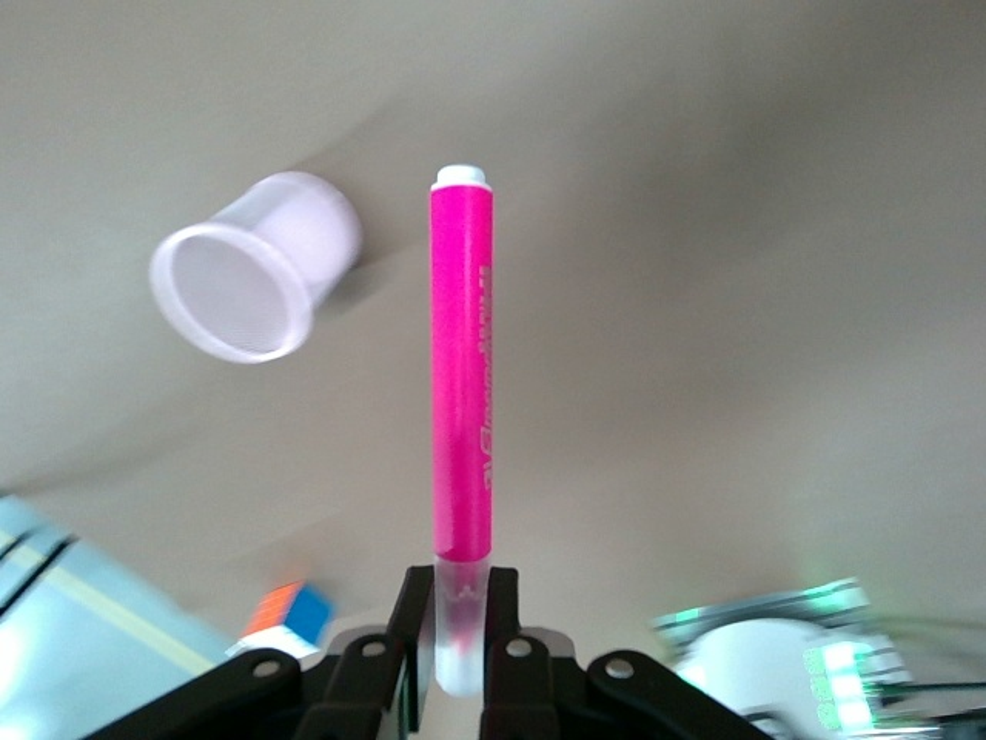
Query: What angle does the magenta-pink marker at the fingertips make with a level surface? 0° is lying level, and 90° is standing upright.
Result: 27°
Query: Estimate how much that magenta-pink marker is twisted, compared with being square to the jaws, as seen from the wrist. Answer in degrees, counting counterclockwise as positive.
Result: -1
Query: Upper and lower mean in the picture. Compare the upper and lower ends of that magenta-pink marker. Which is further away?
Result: Lower
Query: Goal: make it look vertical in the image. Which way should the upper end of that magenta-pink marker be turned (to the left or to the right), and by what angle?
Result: 0°
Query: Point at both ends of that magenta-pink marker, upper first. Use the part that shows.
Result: (460, 165) and (463, 694)
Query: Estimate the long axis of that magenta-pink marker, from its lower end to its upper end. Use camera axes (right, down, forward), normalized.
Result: (0.00, -0.98, -0.18)
